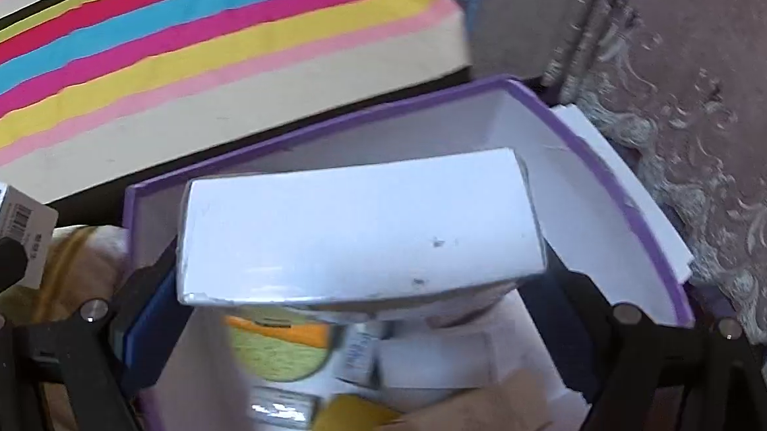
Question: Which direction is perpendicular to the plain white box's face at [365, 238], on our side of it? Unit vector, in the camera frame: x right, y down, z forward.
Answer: [0.00, -0.34, -0.94]

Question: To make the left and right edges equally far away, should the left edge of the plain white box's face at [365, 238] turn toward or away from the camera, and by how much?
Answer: turn it toward the camera by 2°

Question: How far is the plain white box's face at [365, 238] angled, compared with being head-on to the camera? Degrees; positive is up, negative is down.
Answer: 17

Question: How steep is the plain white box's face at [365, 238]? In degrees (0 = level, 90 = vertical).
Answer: 8°

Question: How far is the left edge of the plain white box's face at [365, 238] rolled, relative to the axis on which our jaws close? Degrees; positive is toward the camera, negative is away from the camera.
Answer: -3

